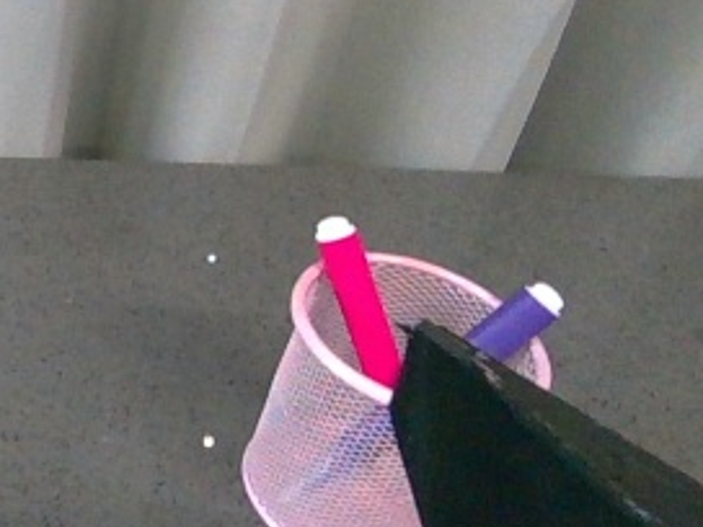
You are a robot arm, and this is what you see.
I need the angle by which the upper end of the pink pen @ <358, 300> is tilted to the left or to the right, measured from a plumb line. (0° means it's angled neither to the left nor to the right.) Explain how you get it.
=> Ends: upper <329, 217>; lower <389, 387>
Axis, lower to upper (right, down, forward): (-0.28, -0.91, -0.32)
Up: (0.28, -0.80, -0.53)
Result: Left by 35°
